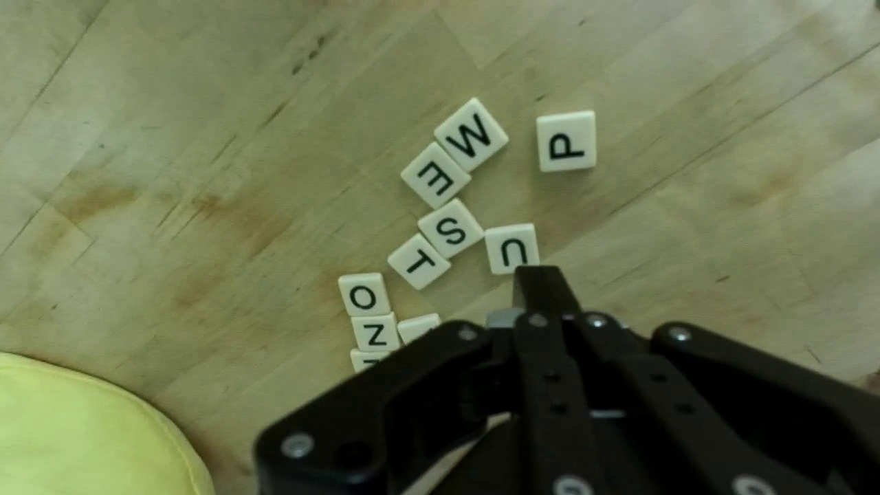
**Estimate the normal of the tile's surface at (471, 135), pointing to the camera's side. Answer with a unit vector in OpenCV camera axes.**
x=-0.14, y=0.47, z=-0.87

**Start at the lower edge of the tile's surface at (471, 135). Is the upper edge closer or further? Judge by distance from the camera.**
closer

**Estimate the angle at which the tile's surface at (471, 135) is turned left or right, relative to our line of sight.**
5° left

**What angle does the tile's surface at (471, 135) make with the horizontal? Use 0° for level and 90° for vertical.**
1°

